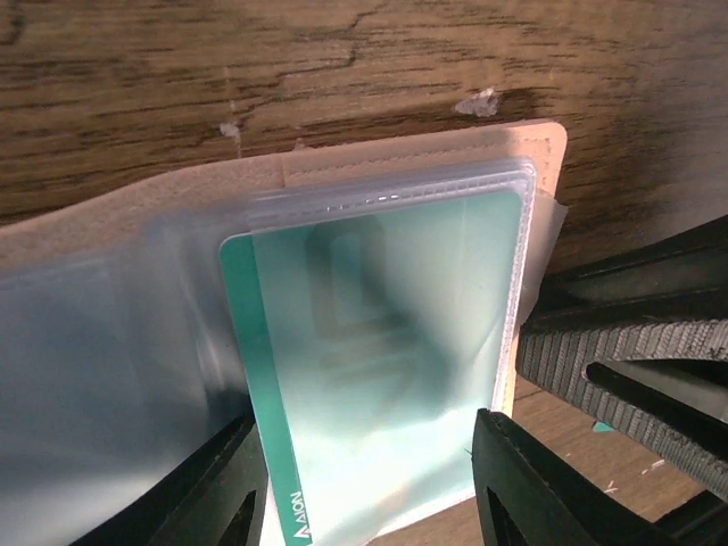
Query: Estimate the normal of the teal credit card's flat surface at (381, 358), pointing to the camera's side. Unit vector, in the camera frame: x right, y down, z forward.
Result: [0.36, 0.43, -0.83]
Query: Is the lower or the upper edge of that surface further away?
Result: lower
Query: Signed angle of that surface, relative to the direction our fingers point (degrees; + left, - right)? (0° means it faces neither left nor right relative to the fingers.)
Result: -22
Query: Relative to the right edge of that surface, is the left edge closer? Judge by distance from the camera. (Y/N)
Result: Y
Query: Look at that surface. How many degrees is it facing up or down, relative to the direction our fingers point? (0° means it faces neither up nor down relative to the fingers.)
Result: 3° down
